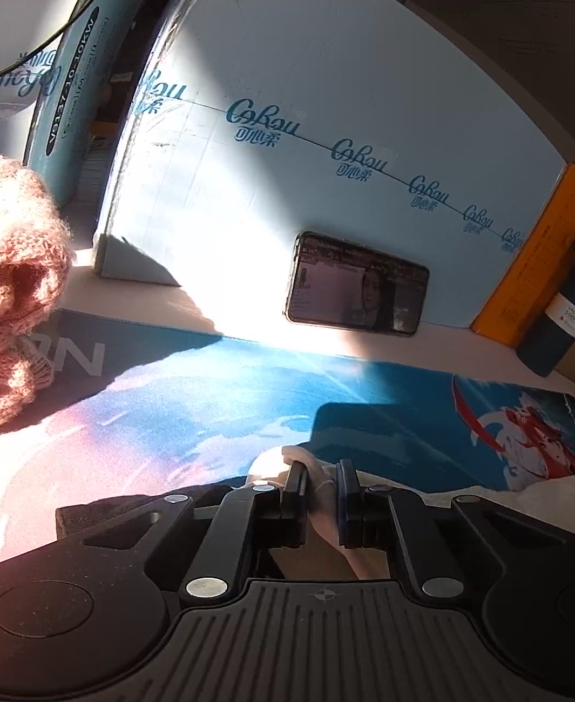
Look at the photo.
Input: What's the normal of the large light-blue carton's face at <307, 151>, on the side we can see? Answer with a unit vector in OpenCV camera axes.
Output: x=0.39, y=0.61, z=-0.69
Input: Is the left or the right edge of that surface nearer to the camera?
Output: Left
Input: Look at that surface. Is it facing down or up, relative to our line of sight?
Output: Down
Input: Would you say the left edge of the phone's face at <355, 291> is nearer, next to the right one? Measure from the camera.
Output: Yes
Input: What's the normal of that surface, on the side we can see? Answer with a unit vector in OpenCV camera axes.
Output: x=0.50, y=0.24, z=-0.83
